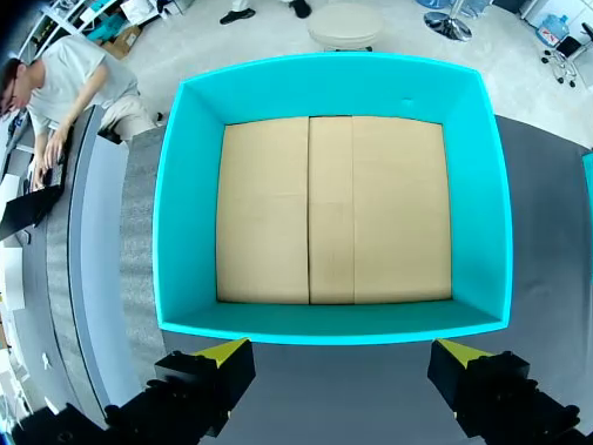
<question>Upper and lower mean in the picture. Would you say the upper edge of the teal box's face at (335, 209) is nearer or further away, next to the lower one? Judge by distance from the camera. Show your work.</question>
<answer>Normal (right, down, forward): [-0.17, -0.11, -0.98]
Result: Further away</answer>
